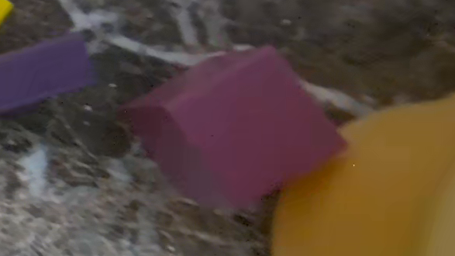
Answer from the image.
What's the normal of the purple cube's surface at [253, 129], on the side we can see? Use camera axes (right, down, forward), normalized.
x=0.45, y=-0.03, z=-0.89
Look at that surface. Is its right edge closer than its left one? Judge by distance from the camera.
no
